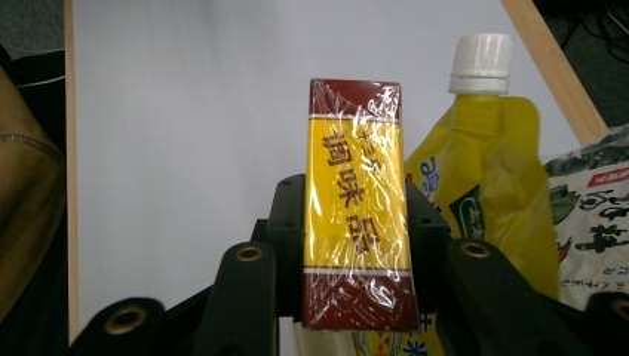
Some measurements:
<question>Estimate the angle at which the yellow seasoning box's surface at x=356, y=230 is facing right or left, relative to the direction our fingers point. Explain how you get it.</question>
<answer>Normal (right, down, forward): [-0.01, -0.32, -0.95]
Fingers: [-0.01, -0.31, 0.95]
Result: Left by 2°</answer>
